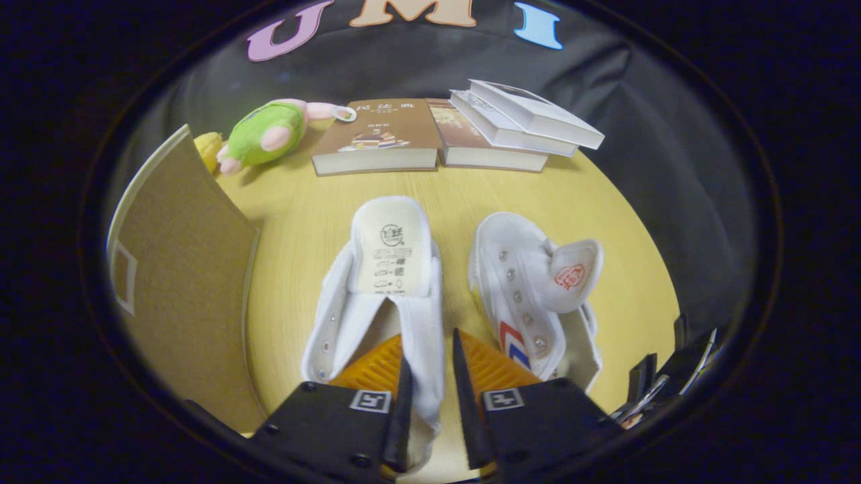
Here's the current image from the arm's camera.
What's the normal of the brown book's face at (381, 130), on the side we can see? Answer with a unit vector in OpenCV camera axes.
(0.10, -0.52, -0.85)

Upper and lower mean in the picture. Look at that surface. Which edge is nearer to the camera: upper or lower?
lower

